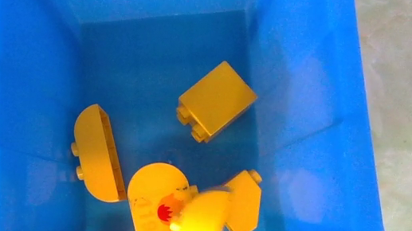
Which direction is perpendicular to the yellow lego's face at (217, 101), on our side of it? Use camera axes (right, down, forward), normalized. x=0.09, y=-0.22, z=-0.97
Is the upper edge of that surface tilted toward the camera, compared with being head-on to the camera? No
